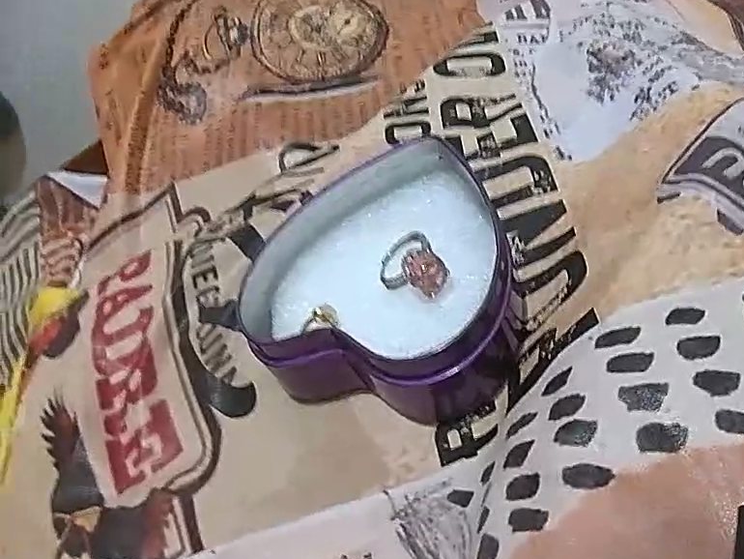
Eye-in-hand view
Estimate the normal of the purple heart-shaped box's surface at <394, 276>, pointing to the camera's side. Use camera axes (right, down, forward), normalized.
[-0.35, -0.67, -0.65]
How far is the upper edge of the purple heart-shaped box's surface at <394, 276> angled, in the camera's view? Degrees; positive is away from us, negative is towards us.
46
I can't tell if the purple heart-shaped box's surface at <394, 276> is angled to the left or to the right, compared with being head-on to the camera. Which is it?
left
